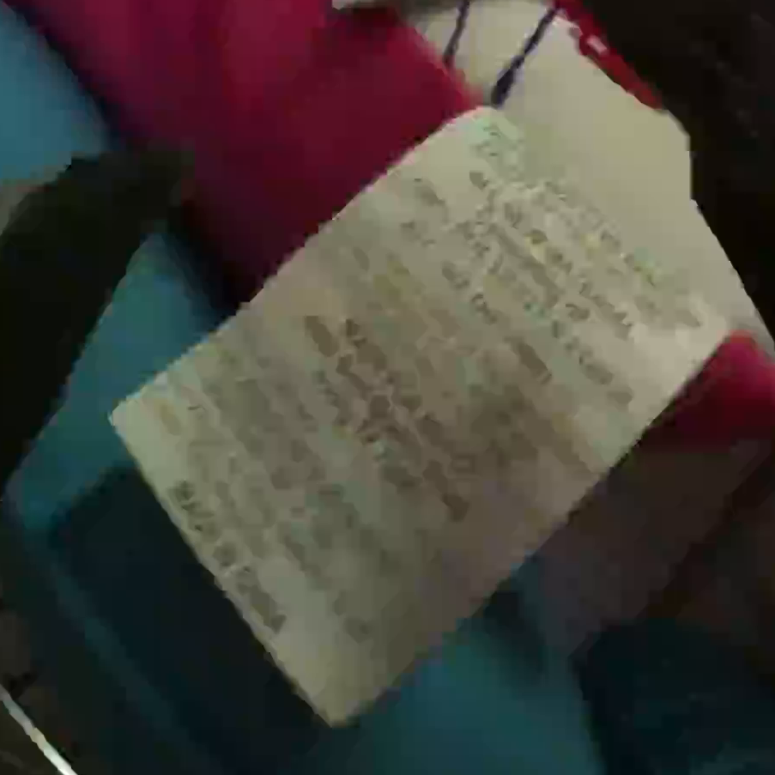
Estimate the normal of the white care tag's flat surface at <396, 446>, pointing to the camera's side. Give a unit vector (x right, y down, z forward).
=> [-0.18, -0.10, -0.98]
